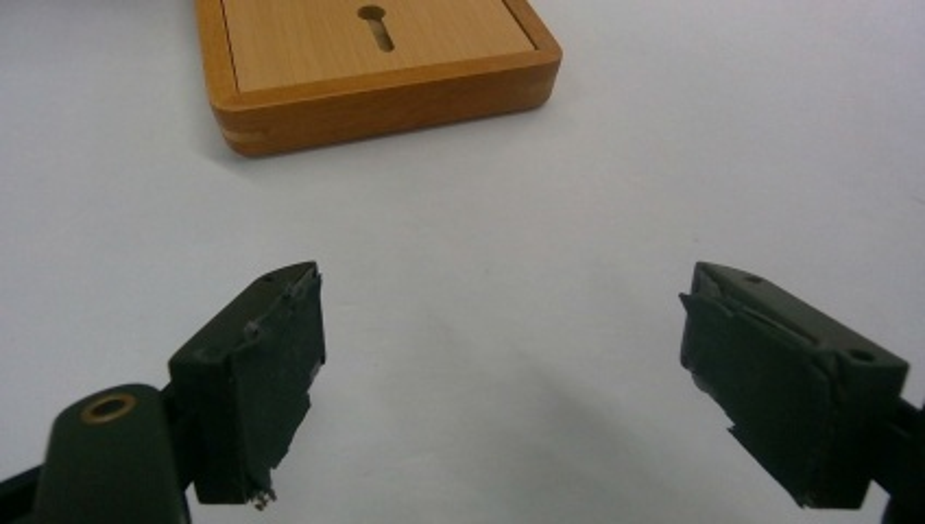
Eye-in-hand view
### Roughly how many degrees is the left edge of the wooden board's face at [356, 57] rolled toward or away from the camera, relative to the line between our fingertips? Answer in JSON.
{"direction": "toward", "degrees": 5}

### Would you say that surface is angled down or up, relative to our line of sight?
Up.

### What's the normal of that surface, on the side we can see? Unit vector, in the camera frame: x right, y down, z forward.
[0.10, -0.52, -0.85]

